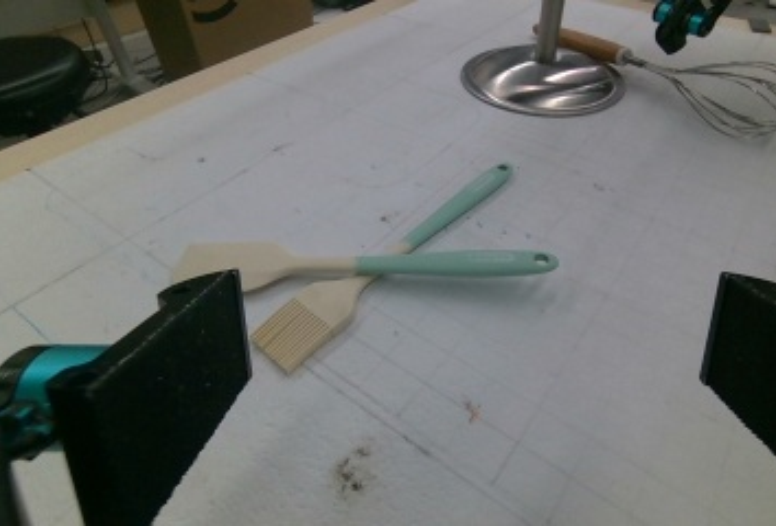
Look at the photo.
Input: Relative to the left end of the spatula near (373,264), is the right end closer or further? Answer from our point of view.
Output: closer
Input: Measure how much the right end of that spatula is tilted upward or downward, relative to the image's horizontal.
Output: 0°
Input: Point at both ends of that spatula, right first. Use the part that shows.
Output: (557,263) and (172,265)
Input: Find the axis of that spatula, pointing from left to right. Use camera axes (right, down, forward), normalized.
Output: x=0.97, y=0.00, z=-0.26
